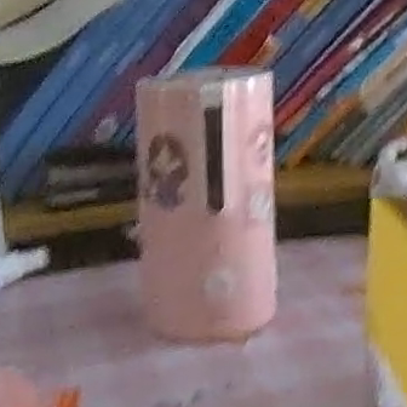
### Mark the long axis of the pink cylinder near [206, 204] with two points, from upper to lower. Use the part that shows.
[210, 69] and [206, 341]

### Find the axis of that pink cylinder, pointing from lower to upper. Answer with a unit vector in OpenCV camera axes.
x=-0.01, y=-0.97, z=-0.24

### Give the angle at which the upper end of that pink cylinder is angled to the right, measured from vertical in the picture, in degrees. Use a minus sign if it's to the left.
1

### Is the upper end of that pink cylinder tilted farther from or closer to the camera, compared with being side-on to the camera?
closer

